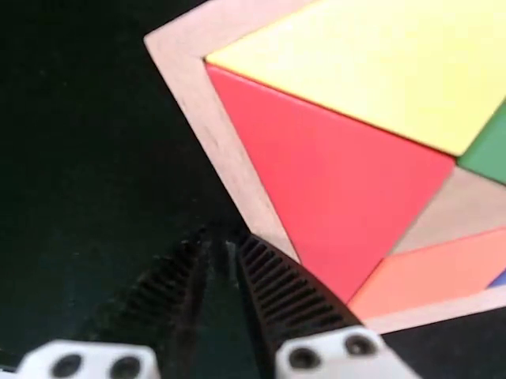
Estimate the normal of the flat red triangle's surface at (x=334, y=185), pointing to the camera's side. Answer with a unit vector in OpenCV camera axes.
[0.01, 0.51, -0.86]
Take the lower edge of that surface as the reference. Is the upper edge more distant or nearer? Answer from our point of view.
nearer
